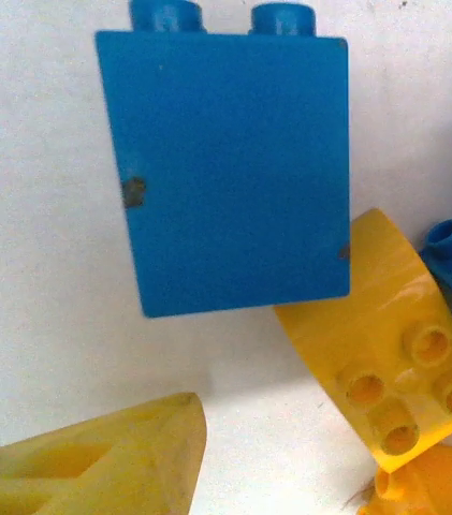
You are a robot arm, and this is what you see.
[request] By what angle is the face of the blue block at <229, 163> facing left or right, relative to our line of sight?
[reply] 1 deg left.
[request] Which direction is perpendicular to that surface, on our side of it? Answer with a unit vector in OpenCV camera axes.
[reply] (-0.02, 0.30, -0.95)
